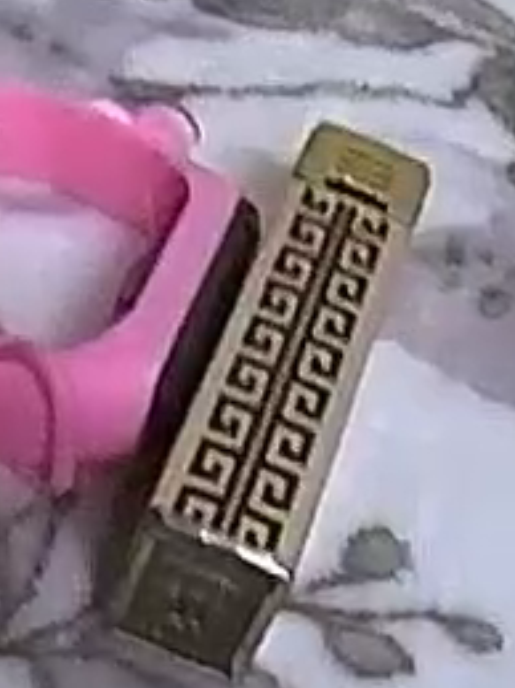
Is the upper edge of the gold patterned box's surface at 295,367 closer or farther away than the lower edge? farther away
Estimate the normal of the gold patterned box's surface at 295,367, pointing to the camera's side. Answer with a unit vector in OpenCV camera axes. x=0.27, y=-0.71, z=-0.66
